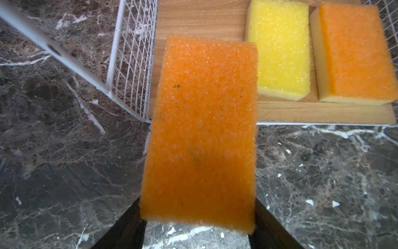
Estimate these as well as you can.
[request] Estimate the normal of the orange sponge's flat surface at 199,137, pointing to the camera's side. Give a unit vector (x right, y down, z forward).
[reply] x=0.03, y=-0.25, z=-0.97
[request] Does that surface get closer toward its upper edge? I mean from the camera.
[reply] No
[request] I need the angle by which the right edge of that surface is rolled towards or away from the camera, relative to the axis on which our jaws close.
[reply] 0°
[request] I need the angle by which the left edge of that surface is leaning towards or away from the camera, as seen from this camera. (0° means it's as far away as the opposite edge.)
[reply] Towards the camera by 2°
